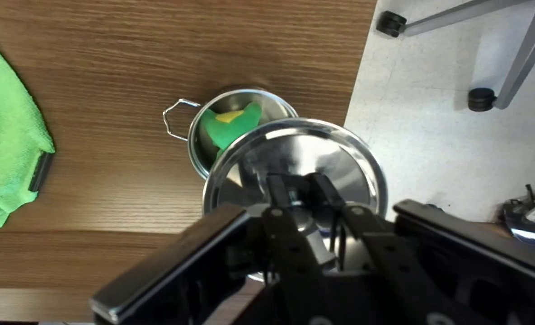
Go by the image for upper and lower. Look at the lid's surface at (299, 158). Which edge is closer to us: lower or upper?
The upper edge.

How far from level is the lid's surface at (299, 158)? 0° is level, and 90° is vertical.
14°.

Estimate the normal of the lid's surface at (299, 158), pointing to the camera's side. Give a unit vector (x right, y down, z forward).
[0.04, 0.30, -0.95]

